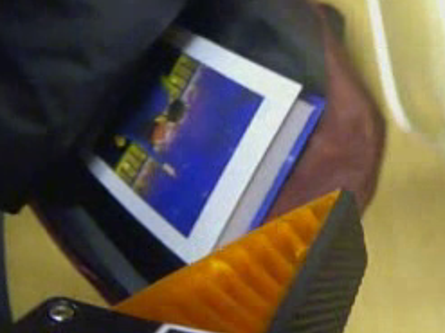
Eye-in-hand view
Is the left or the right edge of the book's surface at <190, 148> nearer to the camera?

right

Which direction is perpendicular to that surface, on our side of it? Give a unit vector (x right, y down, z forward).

x=-0.64, y=-0.12, z=-0.76

